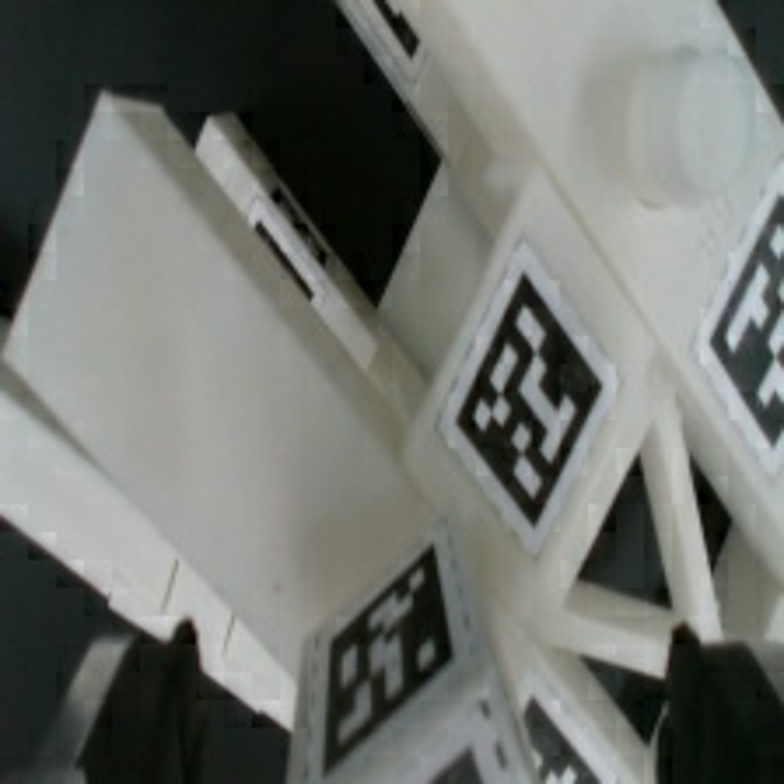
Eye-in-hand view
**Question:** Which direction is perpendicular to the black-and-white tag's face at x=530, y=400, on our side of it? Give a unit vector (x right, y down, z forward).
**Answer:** (0.08, 0.22, -0.97)

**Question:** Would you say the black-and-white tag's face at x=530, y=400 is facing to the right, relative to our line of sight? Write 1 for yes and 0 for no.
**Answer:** 1

